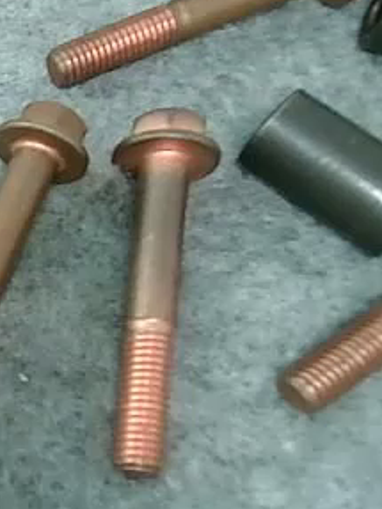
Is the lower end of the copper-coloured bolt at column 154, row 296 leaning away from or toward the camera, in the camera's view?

toward

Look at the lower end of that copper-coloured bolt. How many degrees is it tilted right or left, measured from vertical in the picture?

left by 6°

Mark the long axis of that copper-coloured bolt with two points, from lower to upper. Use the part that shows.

column 136, row 476 and column 173, row 109

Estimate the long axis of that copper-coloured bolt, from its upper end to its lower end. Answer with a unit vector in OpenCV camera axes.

(-0.06, 0.92, -0.39)

